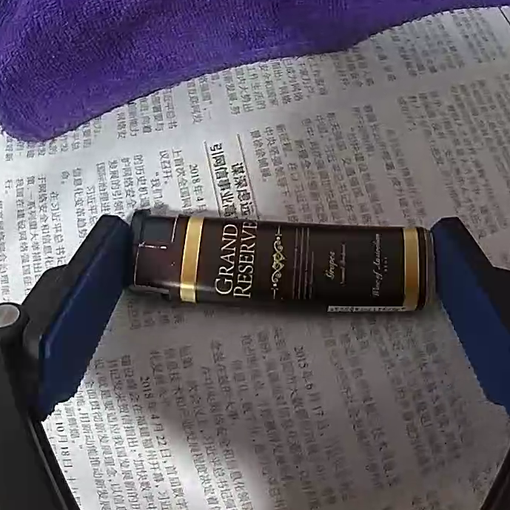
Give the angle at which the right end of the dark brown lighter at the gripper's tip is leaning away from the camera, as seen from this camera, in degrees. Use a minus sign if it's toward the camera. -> 0
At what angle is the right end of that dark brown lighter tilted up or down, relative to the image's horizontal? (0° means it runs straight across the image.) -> 5° down
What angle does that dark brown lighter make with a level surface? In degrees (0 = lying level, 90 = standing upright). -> 1°
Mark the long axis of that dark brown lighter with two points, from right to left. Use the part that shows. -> column 435, row 272 and column 126, row 247
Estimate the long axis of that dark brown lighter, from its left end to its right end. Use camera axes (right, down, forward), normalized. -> x=0.99, y=0.09, z=-0.06
